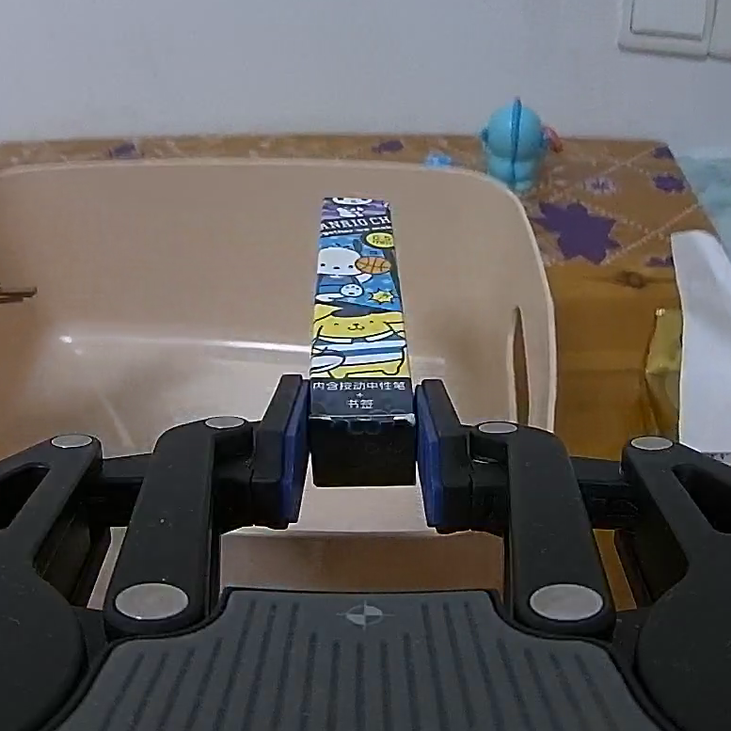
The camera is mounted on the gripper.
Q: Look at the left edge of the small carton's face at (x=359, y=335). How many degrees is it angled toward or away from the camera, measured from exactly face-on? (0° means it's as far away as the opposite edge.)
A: 2° away from the camera
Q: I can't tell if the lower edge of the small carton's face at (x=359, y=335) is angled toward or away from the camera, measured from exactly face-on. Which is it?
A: toward the camera
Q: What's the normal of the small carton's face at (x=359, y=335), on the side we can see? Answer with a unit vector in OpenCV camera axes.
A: (-0.01, -0.78, -0.62)
